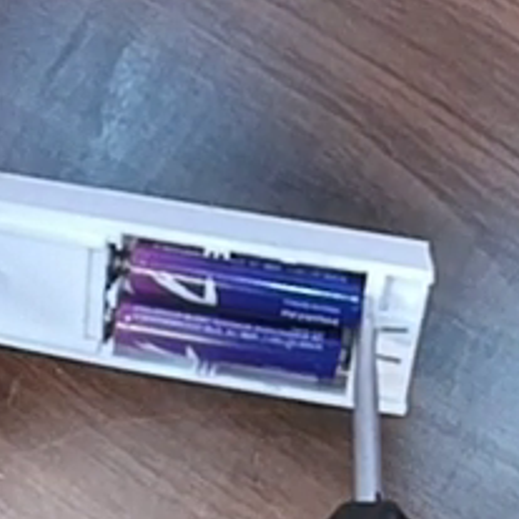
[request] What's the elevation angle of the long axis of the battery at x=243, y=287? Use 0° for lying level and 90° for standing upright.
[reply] 10 deg
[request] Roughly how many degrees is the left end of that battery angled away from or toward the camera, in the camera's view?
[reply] away from the camera by 4 deg
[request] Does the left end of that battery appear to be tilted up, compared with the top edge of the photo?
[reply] yep
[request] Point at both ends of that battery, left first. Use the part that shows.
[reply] x=126, y=268 and x=361, y=306
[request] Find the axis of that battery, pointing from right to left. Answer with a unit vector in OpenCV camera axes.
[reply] [-0.99, -0.15, 0.06]
